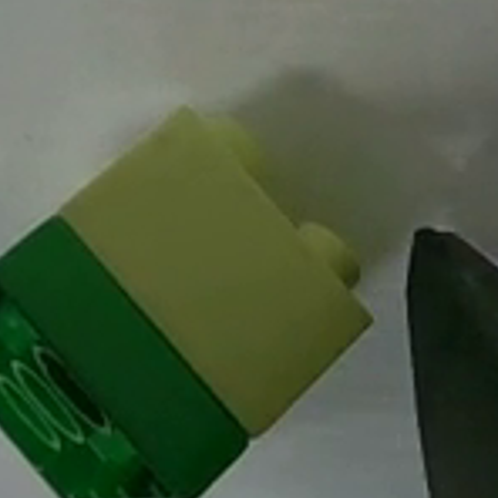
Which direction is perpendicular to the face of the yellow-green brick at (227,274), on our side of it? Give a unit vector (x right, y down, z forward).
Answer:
[0.15, -0.16, -0.98]
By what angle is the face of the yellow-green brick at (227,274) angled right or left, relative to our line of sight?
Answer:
8 degrees right
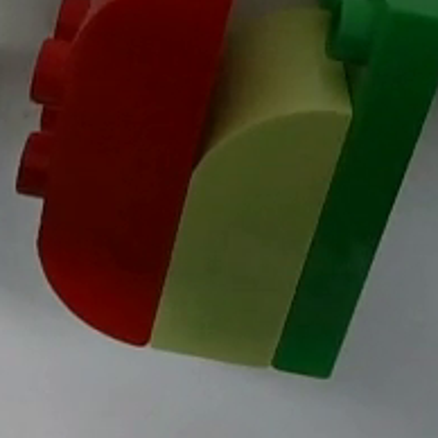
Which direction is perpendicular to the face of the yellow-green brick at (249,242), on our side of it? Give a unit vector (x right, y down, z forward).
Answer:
[-0.02, 0.63, -0.77]
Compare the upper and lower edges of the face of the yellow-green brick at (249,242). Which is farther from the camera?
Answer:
Lower
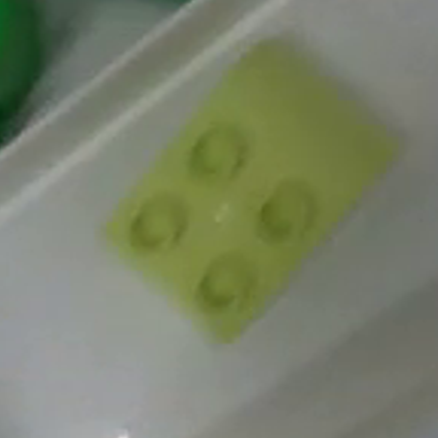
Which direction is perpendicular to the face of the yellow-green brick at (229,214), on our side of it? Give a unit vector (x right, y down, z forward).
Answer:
[-0.02, -0.02, -1.00]
